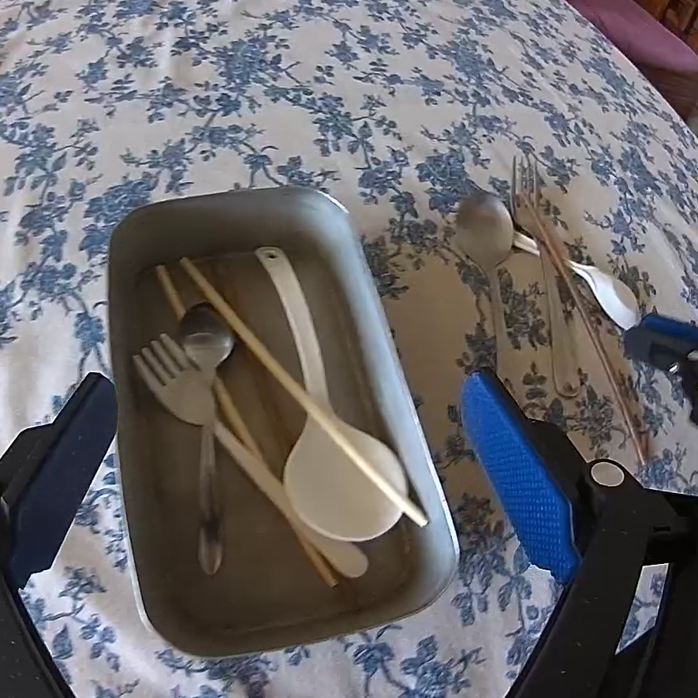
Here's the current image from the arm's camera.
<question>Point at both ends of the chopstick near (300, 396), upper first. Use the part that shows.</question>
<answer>(181, 258) and (424, 526)</answer>
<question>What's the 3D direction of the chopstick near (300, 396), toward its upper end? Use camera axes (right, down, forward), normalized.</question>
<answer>[-0.67, -0.66, 0.33]</answer>
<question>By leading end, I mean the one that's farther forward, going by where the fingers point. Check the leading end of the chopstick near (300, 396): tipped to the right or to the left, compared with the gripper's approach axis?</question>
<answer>left</answer>
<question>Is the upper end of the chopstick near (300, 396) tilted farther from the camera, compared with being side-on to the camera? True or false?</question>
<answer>true</answer>
